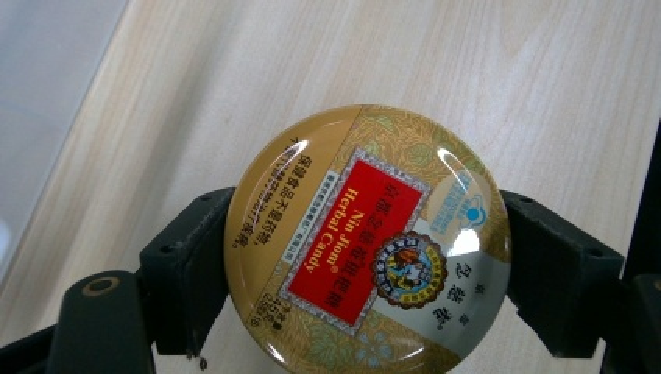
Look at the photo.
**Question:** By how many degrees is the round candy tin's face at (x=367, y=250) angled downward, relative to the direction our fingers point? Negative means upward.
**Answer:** -21

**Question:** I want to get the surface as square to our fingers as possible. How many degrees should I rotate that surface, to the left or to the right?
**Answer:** turn it right by 1°

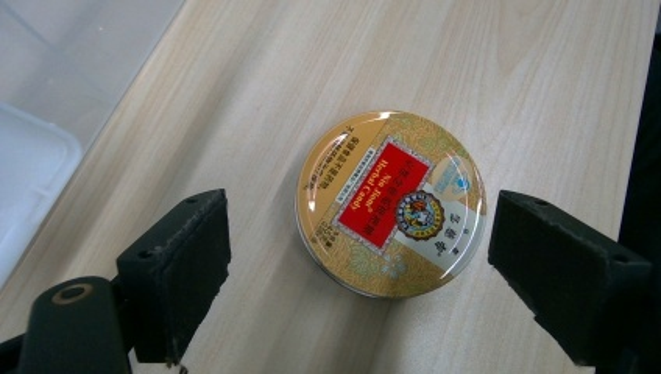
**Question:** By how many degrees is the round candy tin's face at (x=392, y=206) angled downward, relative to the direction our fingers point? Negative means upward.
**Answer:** -33

